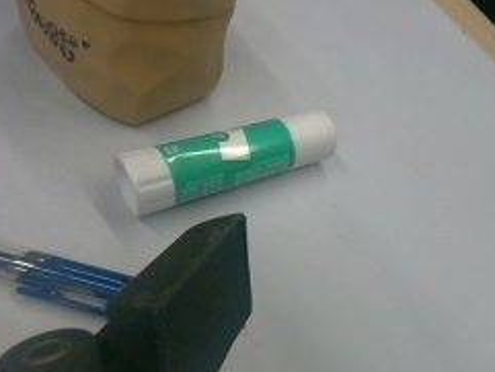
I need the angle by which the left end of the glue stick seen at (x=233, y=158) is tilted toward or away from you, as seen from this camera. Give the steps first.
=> Ends: left (x=119, y=190); right (x=335, y=129)
Axis, right to left (right, down, forward): (-0.86, 0.30, -0.41)
Result: toward by 25°
